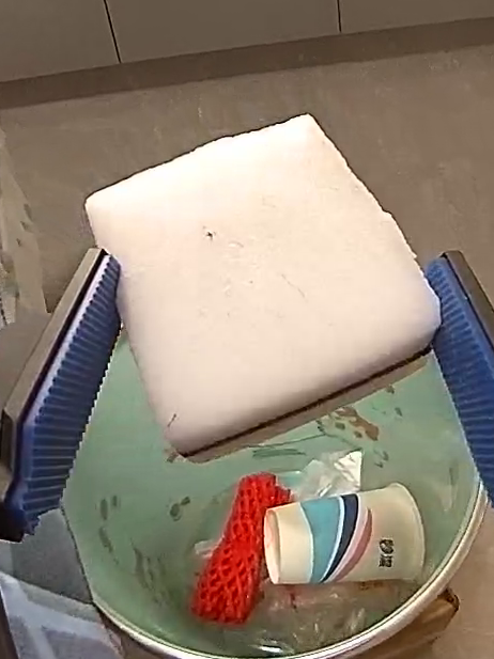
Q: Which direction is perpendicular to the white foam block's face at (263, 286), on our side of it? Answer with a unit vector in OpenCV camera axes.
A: (-0.14, -0.34, -0.93)
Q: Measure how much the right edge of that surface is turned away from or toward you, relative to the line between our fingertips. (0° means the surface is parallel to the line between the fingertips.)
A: 7 deg toward
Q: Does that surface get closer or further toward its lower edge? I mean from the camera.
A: closer
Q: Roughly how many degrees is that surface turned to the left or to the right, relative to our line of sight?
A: 7 deg left
